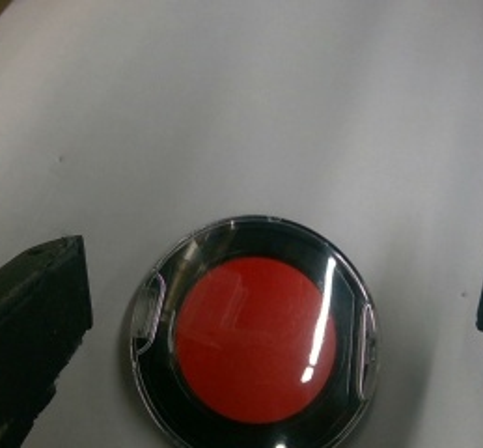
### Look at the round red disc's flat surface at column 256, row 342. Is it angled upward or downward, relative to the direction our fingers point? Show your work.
Normal (right, down, forward): x=0.06, y=-0.34, z=-0.94
Fingers: x=0.02, y=-0.30, z=0.95
Result: upward

